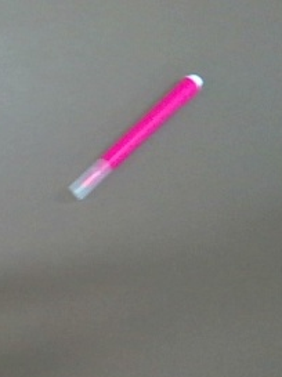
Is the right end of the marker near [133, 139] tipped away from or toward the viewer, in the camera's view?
away from the viewer

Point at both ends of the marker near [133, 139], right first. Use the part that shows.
[200, 77] and [73, 195]

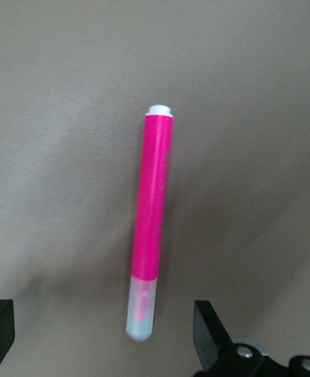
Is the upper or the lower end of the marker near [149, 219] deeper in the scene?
the lower end

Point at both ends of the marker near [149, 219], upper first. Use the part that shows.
[159, 104] and [138, 340]

